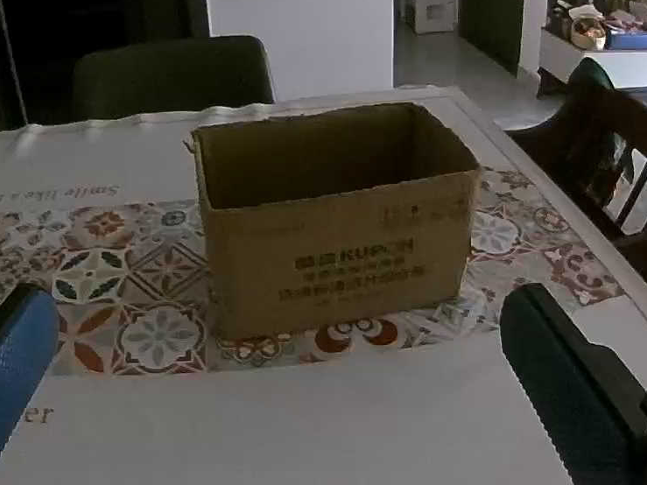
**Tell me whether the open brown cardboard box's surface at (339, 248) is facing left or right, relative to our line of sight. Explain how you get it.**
Normal (right, down, forward): x=0.24, y=0.61, z=-0.75
Result: right

